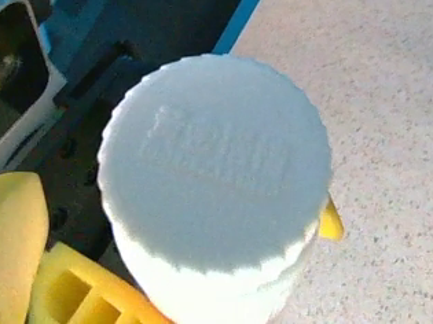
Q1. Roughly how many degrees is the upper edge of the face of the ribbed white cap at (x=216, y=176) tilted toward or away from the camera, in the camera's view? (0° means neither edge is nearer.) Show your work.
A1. Normal (right, down, forward): x=0.02, y=-0.36, z=-0.93
Result: 19° away.

